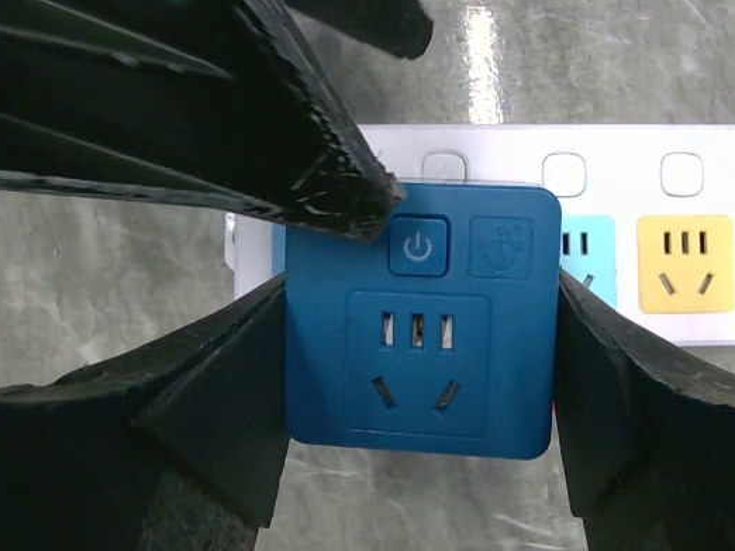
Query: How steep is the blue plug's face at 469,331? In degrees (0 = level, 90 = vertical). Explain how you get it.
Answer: Normal (right, down, forward): x=-0.20, y=0.17, z=-0.96
Up: x=-0.10, y=0.06, z=-0.99
Result: 9°
